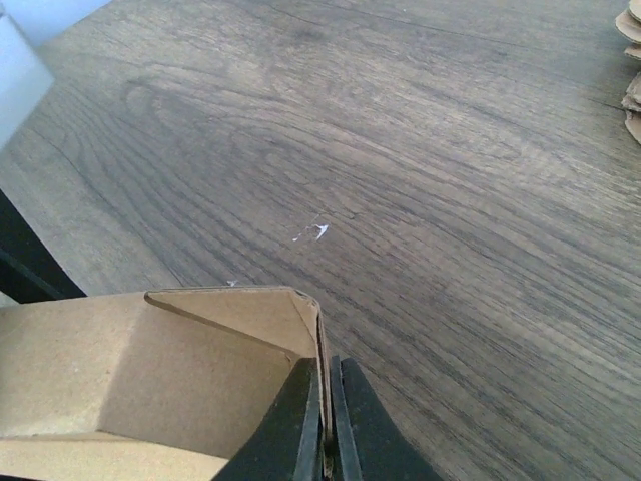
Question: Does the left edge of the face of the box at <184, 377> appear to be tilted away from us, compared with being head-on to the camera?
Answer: no

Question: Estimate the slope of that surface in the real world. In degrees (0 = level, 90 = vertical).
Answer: 50 deg

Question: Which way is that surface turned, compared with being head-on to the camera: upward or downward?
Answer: upward

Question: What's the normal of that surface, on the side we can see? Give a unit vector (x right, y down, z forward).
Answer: (0.61, -0.48, -0.63)

